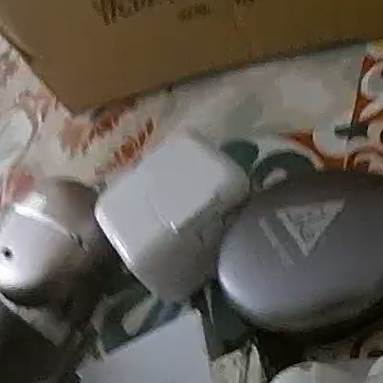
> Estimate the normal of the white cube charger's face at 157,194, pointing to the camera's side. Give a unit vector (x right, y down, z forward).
(-0.49, -0.61, -0.63)
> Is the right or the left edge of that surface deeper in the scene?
Left
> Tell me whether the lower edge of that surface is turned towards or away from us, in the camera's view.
Towards
